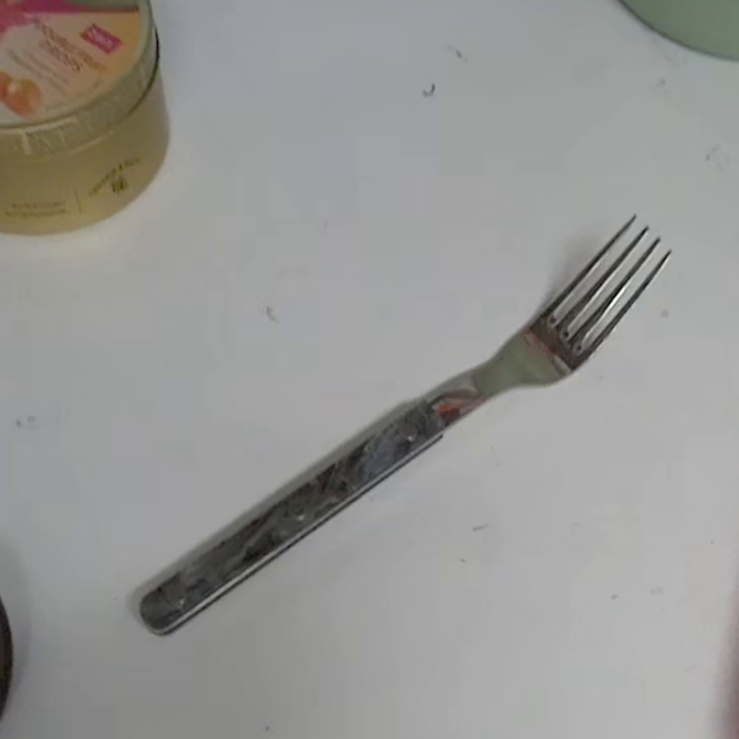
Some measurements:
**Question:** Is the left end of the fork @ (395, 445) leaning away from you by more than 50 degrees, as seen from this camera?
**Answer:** No.

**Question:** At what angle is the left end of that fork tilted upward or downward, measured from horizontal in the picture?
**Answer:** Downward by 34 degrees.

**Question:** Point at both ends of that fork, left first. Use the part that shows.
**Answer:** (139, 616) and (671, 261)

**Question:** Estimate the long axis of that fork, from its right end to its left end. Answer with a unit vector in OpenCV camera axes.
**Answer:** (-0.77, 0.43, -0.47)

